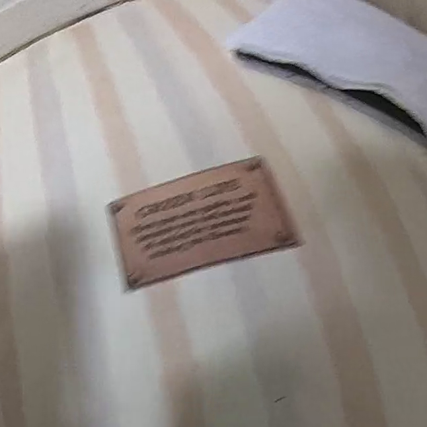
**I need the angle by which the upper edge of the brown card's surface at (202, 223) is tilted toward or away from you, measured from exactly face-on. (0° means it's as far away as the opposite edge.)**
30° away

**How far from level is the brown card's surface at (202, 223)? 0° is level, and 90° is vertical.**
0°

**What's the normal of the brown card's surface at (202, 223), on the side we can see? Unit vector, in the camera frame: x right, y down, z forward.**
[-0.18, -0.51, -0.84]

